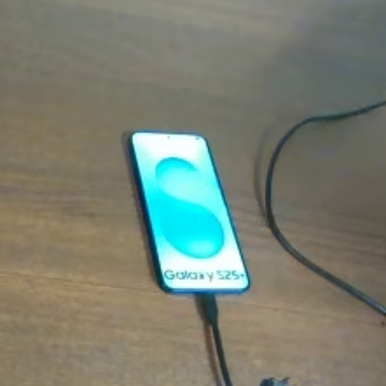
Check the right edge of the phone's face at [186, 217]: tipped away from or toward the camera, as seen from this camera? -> away
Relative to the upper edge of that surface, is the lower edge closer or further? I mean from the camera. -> closer
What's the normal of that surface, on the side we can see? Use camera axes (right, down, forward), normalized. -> (0.41, -0.55, -0.73)
